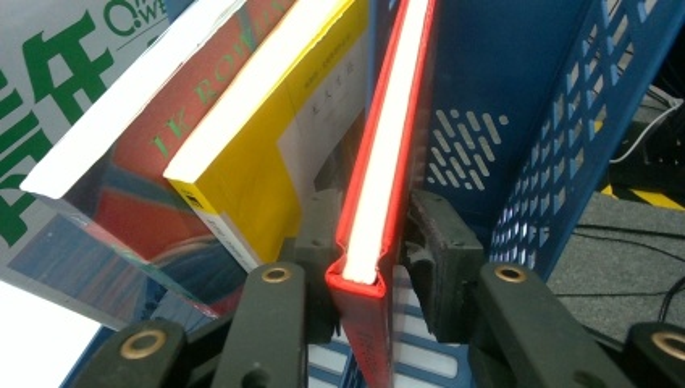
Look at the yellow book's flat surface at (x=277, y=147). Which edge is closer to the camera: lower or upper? Upper
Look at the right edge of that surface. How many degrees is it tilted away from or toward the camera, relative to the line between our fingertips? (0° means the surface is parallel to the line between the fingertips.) Away by 62°
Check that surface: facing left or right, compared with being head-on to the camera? Right
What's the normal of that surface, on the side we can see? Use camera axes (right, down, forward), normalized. x=0.88, y=0.29, z=-0.36
